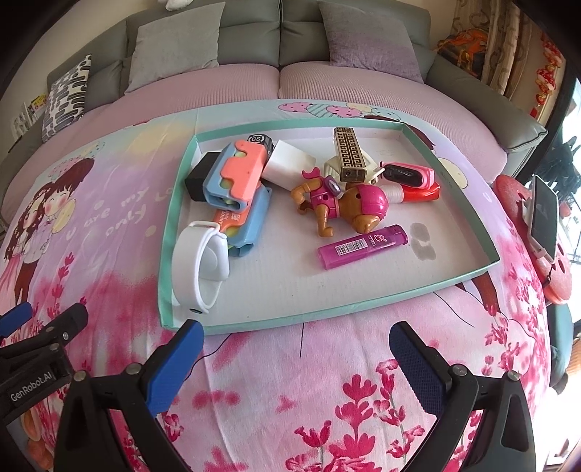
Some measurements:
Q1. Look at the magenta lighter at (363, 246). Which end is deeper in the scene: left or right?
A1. right

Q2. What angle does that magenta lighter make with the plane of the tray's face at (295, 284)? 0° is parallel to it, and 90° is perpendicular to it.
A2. 1 degree

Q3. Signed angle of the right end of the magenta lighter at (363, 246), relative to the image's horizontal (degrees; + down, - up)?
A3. -19

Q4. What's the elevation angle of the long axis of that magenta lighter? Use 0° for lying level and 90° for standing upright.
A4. 2 degrees

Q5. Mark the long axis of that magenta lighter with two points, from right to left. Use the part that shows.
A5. (405, 230) and (320, 261)

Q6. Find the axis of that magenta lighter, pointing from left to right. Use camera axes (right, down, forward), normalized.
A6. [0.94, -0.29, 0.17]

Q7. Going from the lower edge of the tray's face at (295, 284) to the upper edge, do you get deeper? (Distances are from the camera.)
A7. yes

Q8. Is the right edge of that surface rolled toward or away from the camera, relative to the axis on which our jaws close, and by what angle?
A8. 1 degree away

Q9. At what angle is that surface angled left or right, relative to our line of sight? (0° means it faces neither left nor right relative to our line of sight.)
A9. 1 degree right

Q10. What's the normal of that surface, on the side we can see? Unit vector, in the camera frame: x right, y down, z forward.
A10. [0.00, -0.55, -0.83]

